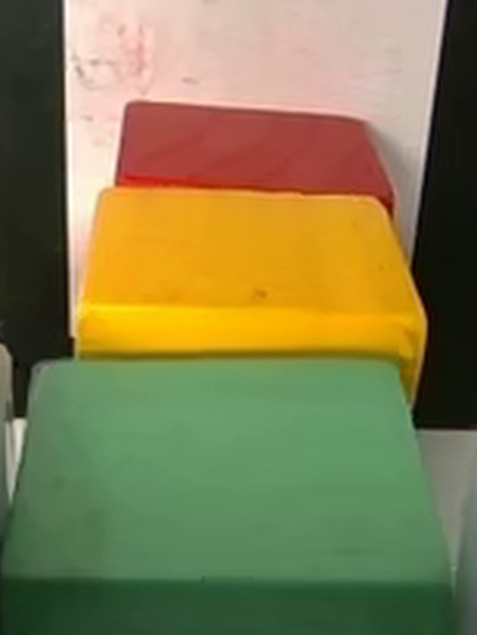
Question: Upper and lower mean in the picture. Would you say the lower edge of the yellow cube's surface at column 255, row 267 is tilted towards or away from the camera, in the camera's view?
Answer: Towards.

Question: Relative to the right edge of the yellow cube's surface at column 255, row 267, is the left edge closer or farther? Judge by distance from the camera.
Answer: Closer.

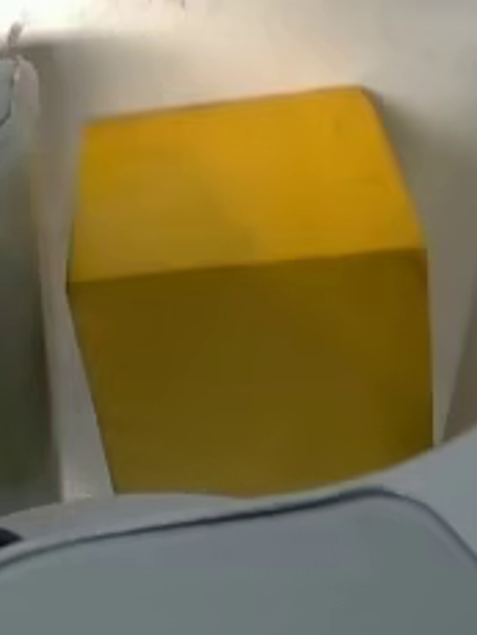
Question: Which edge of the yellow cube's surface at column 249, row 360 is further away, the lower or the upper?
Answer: Lower.

